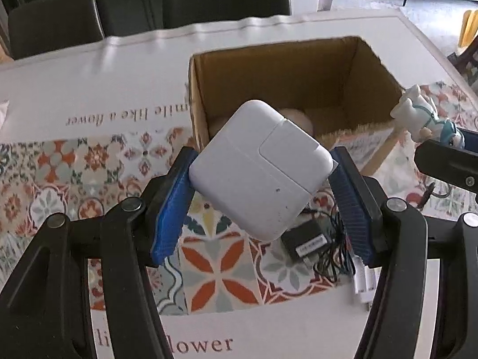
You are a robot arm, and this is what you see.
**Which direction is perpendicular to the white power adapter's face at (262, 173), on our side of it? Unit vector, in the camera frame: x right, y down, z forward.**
(-0.09, 0.04, -0.99)

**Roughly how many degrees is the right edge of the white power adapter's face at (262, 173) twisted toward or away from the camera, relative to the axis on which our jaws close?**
Toward by 1°

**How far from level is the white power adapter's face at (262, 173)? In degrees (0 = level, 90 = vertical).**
27°

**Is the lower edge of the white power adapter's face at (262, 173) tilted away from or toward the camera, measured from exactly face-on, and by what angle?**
Away by 1°

